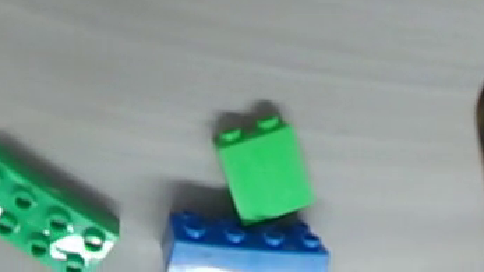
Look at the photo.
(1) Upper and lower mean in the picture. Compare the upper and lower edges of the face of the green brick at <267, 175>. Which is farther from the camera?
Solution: the lower edge
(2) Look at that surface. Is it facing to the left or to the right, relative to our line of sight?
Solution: right
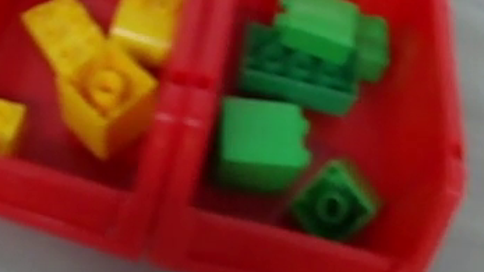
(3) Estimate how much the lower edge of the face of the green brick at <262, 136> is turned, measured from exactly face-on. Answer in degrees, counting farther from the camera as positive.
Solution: -28
